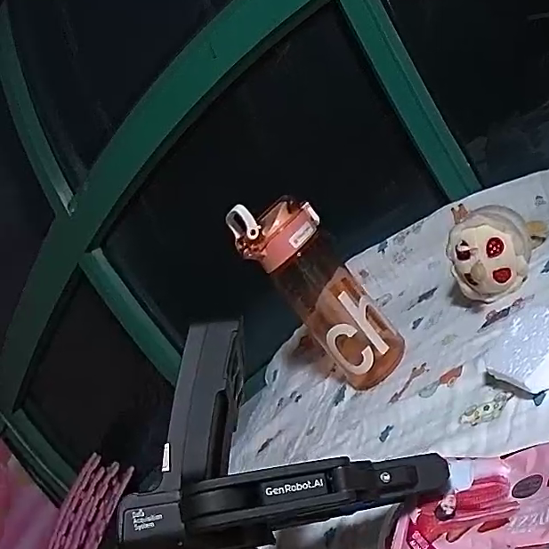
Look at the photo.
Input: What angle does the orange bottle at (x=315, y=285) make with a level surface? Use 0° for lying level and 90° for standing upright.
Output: 87°
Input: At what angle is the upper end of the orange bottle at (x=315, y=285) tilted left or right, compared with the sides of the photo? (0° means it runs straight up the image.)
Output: 34° left
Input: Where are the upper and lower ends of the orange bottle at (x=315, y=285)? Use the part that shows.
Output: (x=254, y=188) and (x=384, y=379)
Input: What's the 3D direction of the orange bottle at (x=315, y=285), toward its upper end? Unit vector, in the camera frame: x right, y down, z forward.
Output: [-0.62, -0.79, -0.06]
